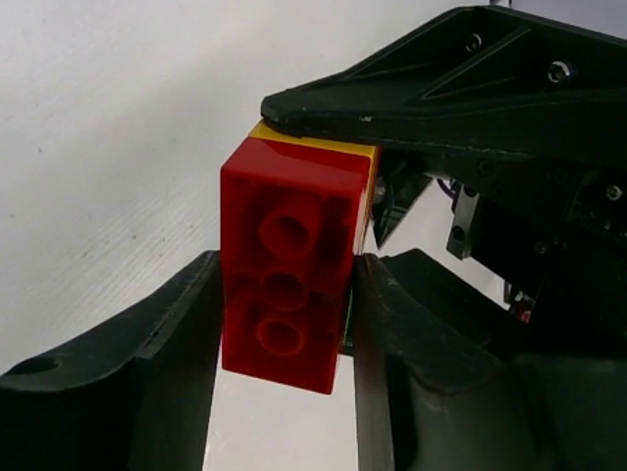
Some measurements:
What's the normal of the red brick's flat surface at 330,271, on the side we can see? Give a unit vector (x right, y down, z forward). (-0.16, 0.50, -0.85)
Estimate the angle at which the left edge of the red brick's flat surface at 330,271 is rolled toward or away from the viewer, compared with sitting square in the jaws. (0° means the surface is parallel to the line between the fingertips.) 10 degrees away from the viewer
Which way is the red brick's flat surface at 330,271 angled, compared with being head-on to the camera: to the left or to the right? to the left
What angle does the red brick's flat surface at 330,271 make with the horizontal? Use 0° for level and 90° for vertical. 60 degrees
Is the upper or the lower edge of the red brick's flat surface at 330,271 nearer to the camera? the upper edge
